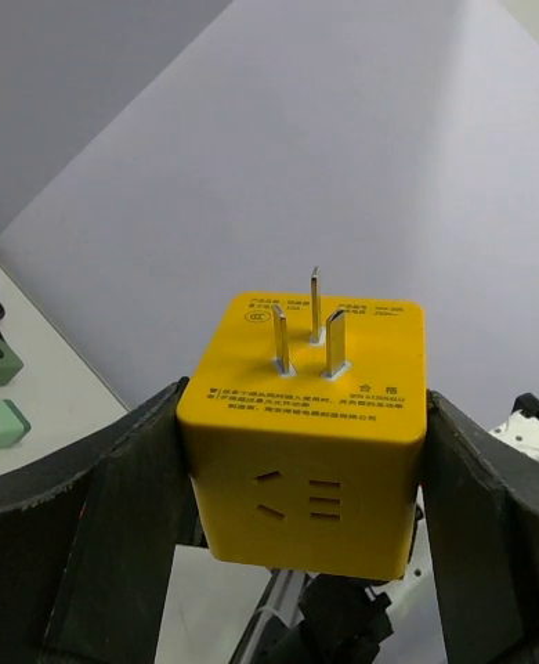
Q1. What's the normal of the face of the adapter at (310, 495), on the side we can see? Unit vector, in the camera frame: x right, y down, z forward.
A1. x=-0.21, y=0.59, z=-0.78

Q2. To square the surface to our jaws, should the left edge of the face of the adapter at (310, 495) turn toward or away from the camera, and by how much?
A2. Turn it 6° toward the camera

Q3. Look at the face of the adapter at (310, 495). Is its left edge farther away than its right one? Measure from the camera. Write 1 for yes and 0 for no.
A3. 1

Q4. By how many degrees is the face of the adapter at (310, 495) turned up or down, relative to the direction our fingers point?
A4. 13° up

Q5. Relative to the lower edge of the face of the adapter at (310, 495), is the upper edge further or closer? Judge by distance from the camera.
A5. Closer

